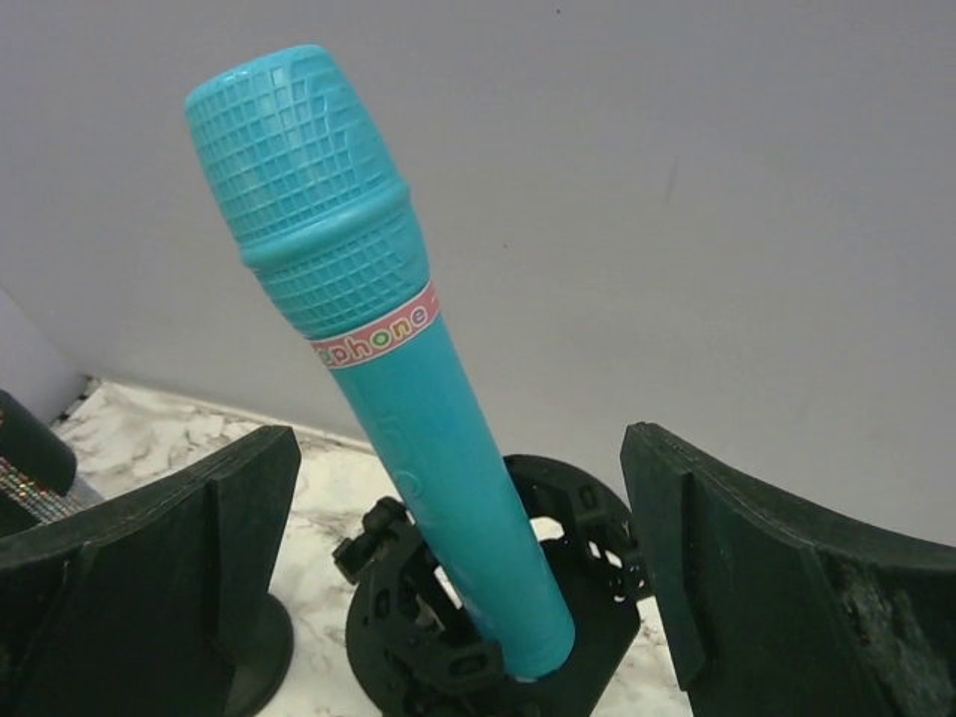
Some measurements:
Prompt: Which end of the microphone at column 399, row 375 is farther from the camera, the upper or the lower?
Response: The lower end.

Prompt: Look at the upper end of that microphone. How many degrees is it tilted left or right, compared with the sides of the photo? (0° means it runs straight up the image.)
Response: Left by 26 degrees.

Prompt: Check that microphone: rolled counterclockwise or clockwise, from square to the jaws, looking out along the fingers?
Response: Counterclockwise.

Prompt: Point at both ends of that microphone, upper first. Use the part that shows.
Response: column 249, row 62 and column 545, row 675

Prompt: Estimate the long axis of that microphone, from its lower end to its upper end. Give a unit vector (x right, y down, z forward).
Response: x=-0.34, y=-0.84, z=-0.43

